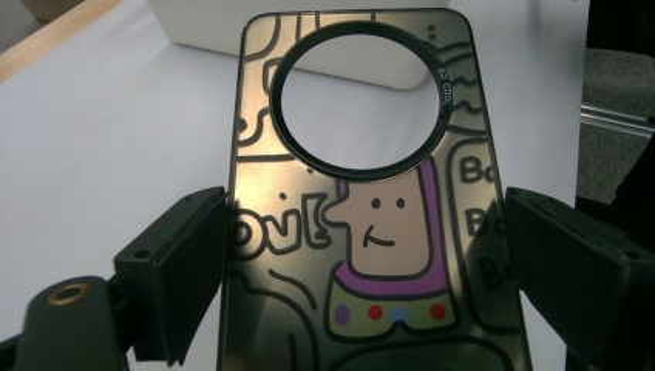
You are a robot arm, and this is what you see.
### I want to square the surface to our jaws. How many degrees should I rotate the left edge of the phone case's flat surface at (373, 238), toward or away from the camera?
Turn it toward the camera by 2°

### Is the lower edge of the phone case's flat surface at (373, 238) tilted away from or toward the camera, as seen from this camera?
Toward

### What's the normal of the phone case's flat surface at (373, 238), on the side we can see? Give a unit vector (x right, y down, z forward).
[-0.03, -0.32, -0.95]

